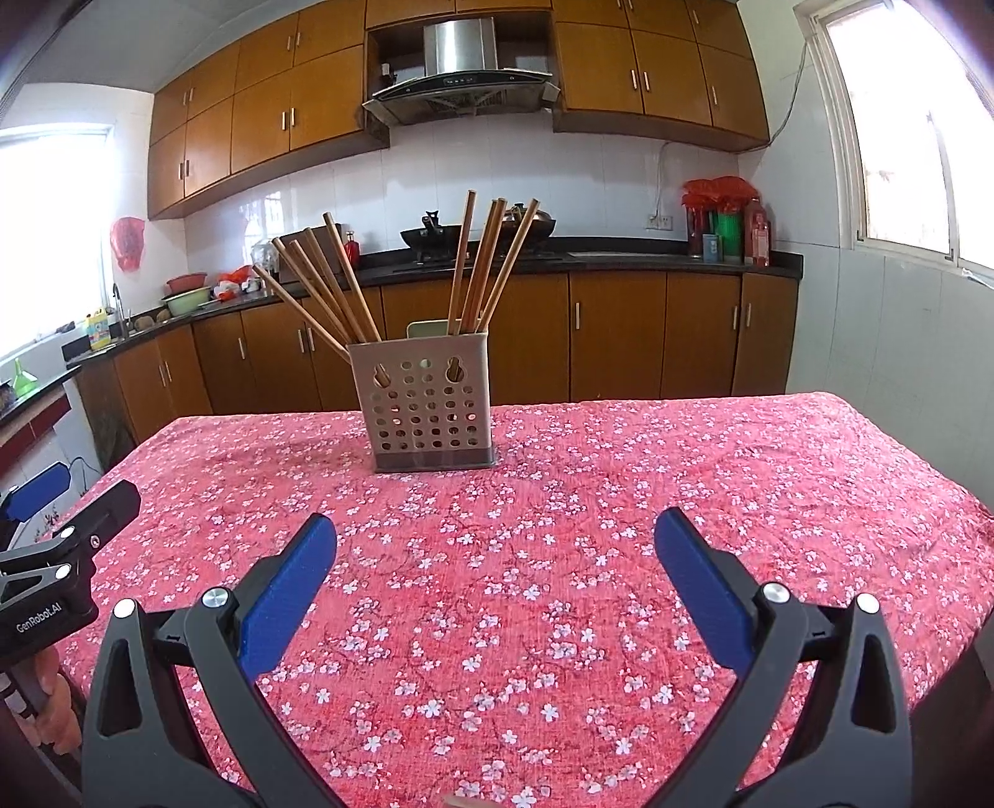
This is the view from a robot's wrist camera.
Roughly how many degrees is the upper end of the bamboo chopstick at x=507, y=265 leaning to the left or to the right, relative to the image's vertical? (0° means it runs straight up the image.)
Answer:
To the right by 23 degrees.
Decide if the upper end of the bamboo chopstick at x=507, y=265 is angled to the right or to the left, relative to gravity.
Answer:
To the right.
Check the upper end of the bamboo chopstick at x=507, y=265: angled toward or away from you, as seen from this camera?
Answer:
Toward me.
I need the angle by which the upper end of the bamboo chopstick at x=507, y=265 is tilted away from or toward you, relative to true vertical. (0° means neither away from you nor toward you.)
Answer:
Toward me by 8 degrees.
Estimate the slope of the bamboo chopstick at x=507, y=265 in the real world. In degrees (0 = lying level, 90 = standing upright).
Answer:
64 degrees.
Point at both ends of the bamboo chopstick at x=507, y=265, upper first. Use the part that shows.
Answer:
x=536, y=199 and x=480, y=333
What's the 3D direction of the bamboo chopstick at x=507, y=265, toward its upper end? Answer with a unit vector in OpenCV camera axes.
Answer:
(0.37, -0.78, -0.51)
